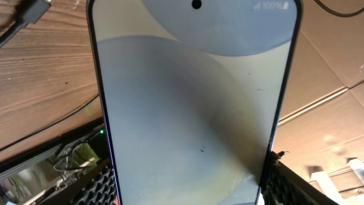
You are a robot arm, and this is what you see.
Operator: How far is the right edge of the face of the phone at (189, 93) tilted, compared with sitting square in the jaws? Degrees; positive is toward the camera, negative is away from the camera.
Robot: 0
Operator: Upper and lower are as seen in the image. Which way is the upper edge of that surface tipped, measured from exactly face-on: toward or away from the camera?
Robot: Toward
